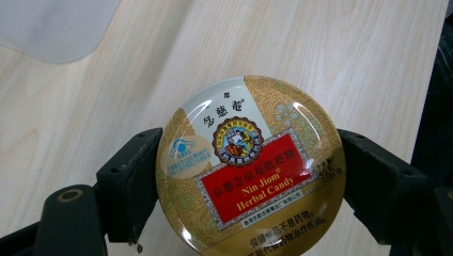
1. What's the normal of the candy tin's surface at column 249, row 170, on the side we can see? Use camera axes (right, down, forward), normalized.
x=0.02, y=-0.07, z=-1.00
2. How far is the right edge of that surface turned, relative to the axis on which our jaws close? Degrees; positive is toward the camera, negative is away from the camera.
-1
